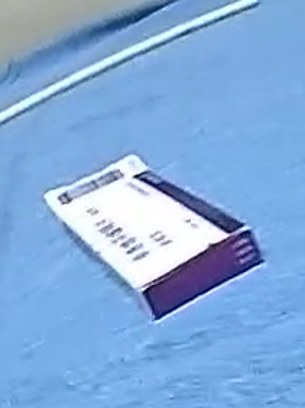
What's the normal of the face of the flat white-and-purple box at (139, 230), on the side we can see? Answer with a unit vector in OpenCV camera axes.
x=-0.39, y=-0.83, z=-0.40
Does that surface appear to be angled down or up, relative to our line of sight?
Up.
